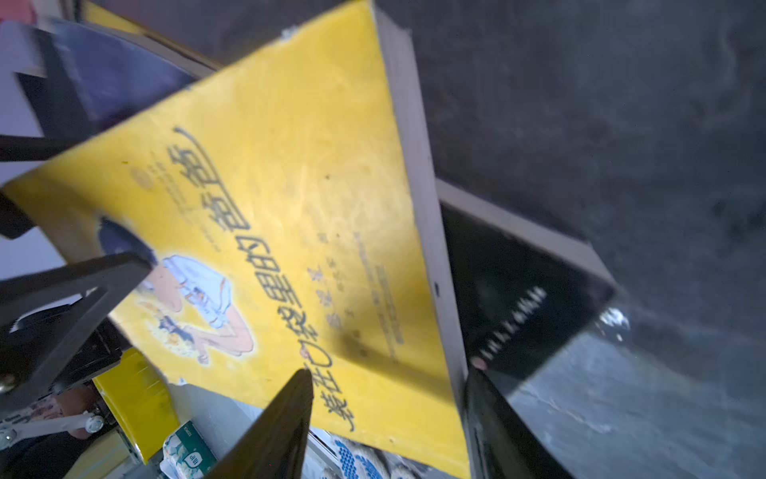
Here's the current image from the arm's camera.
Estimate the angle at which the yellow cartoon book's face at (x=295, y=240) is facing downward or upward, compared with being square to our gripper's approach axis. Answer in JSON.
{"direction": "down", "degrees": 2}

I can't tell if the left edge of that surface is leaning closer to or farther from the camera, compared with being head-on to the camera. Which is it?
farther

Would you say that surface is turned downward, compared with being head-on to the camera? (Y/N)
Y

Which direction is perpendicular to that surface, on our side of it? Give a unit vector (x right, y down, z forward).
(-0.38, 0.47, -0.80)

